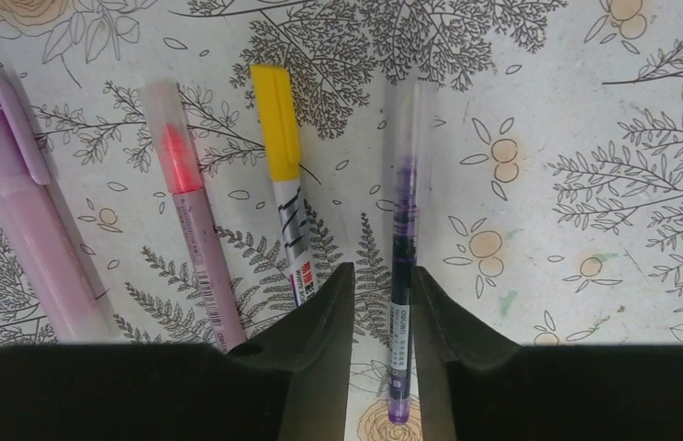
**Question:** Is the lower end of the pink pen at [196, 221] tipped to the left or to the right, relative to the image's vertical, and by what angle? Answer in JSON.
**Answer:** {"direction": "right", "degrees": 16}

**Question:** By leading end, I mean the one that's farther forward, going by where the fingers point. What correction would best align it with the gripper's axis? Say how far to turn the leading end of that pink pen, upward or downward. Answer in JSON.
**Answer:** {"turn": "down", "degrees": 54}

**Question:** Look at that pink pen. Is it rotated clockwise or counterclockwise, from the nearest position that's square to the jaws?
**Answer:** CCW

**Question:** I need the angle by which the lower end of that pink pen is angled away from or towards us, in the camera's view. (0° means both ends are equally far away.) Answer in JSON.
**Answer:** {"direction": "away", "degrees": 8}

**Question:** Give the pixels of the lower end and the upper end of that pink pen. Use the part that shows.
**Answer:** [234, 348] and [156, 83]

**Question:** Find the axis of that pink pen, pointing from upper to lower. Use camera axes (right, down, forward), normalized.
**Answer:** [0.20, 0.96, 0.20]

